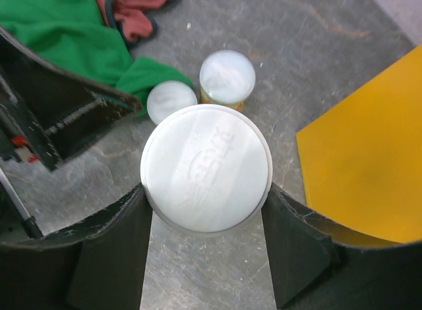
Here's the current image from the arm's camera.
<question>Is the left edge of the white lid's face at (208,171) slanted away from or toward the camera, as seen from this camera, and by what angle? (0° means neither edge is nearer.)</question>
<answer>0 degrees</answer>
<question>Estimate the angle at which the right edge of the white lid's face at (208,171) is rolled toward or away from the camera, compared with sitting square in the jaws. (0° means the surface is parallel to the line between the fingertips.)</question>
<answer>0 degrees</answer>
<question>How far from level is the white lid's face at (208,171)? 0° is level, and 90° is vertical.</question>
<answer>9 degrees</answer>
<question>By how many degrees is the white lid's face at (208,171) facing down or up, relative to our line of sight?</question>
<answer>0 degrees</answer>
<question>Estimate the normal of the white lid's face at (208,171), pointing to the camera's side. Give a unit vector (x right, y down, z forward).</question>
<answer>[0.01, -0.06, -1.00]</answer>
